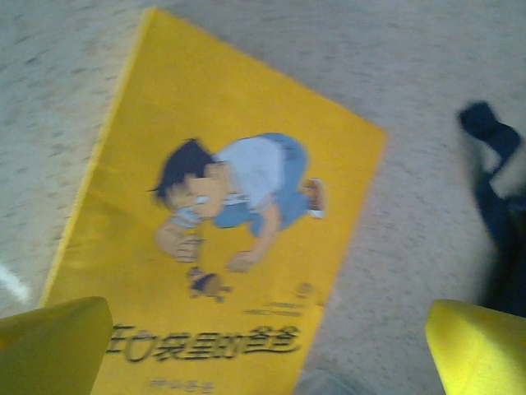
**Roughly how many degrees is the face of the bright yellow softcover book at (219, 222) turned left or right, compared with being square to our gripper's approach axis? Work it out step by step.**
Normal (right, down, forward): x=0.37, y=0.12, z=-0.92
Fingers: x=0.02, y=-0.46, z=0.89
Result: right by 24°

